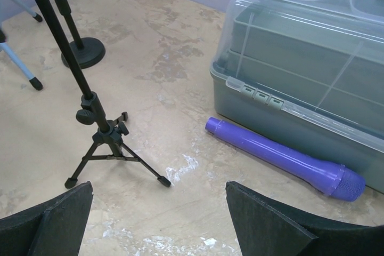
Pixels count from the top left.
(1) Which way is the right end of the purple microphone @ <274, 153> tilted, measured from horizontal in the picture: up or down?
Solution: Down.
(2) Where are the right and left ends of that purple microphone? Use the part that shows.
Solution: <362, 192> and <206, 123>
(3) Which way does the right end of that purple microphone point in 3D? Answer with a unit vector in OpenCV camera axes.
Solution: [0.84, 0.40, -0.37]
